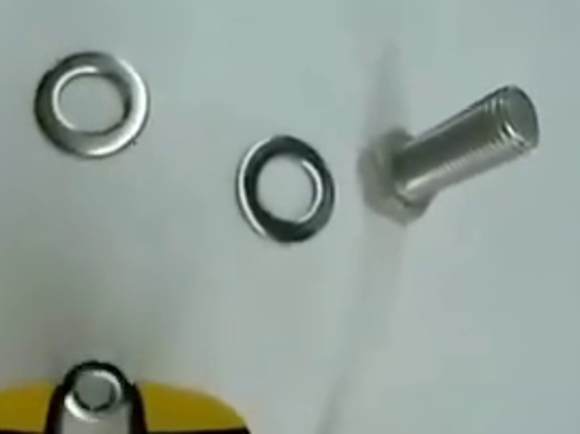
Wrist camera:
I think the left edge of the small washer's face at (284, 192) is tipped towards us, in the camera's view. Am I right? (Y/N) Y
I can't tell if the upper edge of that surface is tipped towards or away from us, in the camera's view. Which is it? Away
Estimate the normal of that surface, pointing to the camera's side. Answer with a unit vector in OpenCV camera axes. [0.45, -0.17, -0.88]
